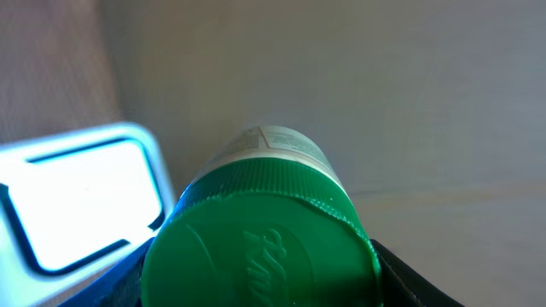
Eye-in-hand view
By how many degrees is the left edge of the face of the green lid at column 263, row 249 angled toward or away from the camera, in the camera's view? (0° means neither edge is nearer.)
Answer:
1 degree toward
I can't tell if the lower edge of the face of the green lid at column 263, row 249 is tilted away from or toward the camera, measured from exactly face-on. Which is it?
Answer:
Away
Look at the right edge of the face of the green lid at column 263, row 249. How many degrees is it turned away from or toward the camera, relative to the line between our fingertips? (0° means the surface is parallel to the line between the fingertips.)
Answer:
3 degrees away
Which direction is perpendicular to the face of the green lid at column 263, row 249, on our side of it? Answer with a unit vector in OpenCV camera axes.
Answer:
x=0.05, y=0.15, z=-0.99
